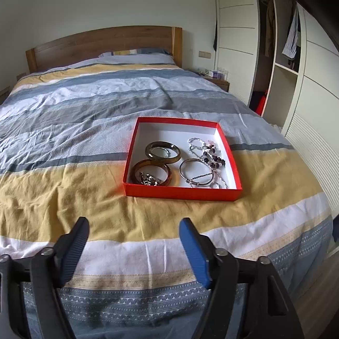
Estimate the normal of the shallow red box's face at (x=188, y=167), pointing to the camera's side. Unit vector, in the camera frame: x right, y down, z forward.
x=0.10, y=-0.67, z=-0.74

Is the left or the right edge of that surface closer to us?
Left

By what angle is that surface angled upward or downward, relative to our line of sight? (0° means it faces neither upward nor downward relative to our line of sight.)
Up by 44 deg

